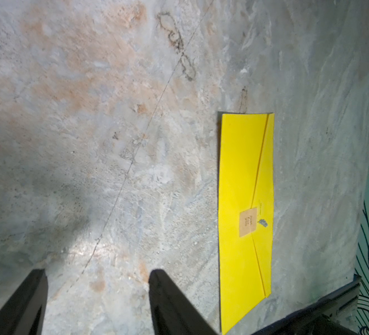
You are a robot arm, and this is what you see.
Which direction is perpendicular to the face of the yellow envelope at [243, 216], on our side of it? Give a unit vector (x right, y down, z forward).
x=0.77, y=0.06, z=-0.63
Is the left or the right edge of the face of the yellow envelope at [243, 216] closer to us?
the left edge
